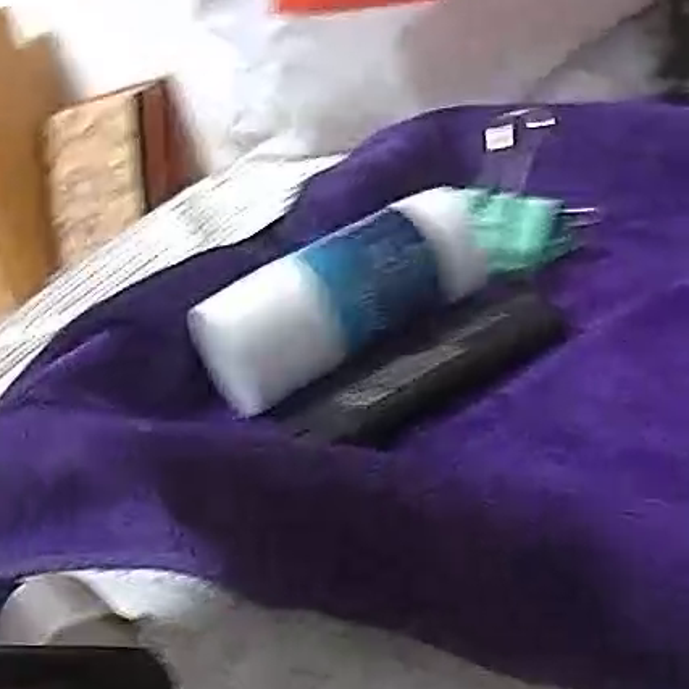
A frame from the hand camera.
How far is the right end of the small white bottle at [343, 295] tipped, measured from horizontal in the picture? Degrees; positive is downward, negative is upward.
-31
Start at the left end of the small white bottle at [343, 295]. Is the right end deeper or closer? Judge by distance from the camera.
deeper
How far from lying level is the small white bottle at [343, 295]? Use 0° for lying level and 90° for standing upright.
7°
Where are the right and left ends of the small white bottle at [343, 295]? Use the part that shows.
[481, 220] and [212, 379]
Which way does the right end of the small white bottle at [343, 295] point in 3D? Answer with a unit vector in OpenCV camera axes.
x=0.81, y=-0.50, z=0.30
